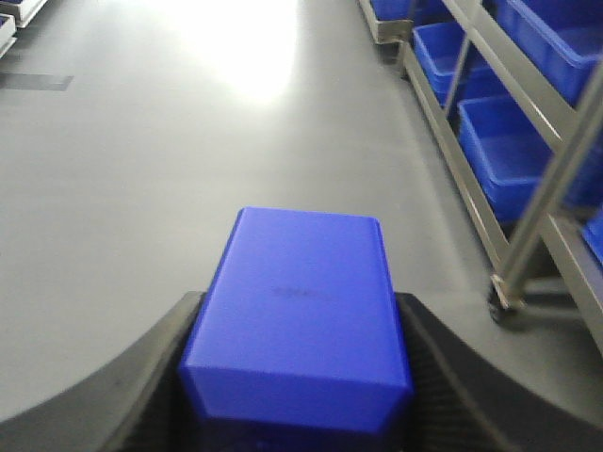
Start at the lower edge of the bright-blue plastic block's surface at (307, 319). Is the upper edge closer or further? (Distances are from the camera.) further
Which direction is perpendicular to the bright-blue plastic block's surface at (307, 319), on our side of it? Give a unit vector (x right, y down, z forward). (0.01, -0.91, -0.42)
